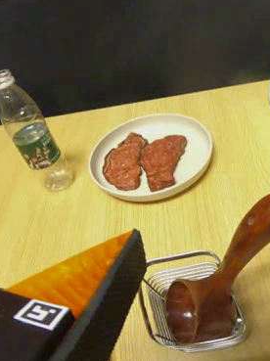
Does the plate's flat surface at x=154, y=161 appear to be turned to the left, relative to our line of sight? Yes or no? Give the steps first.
Normal (right, down, forward): (-0.25, -0.66, -0.71)
Result: Yes
